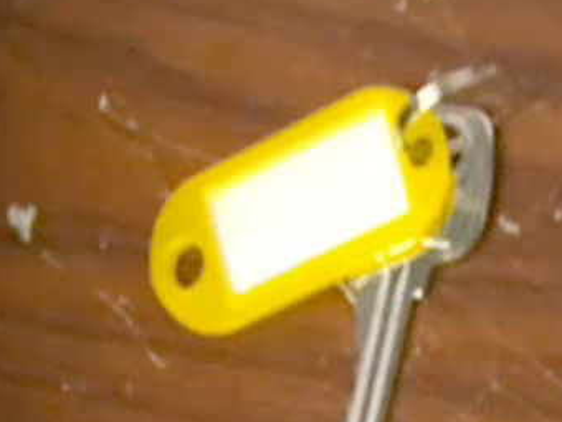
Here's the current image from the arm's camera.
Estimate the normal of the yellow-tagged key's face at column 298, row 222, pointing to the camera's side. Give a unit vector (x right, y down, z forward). x=-0.49, y=-0.27, z=-0.83
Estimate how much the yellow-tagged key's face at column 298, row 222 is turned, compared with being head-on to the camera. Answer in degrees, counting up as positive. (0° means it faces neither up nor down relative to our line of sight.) 18
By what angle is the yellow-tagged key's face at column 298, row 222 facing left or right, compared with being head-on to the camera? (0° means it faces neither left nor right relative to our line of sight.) 30° left
